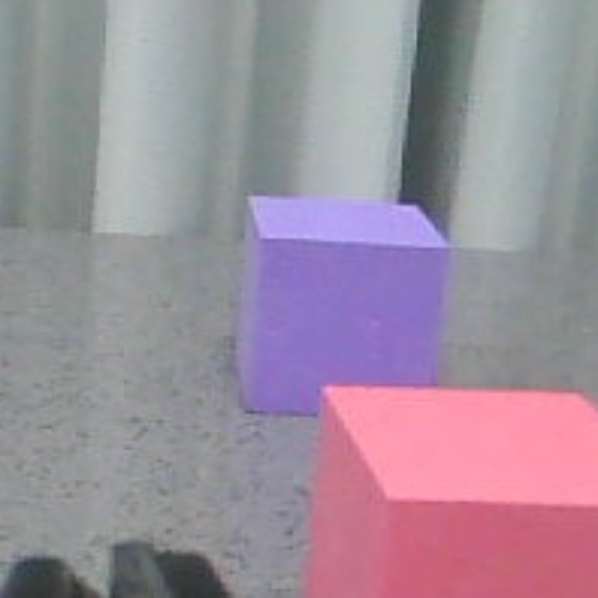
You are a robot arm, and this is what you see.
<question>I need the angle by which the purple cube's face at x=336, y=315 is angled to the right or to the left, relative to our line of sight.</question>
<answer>8 deg to the right</answer>
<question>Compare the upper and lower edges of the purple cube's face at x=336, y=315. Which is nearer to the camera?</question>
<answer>the upper edge</answer>
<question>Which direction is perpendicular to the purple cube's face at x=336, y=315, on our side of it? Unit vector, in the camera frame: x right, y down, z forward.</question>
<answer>x=0.11, y=0.30, z=-0.95</answer>
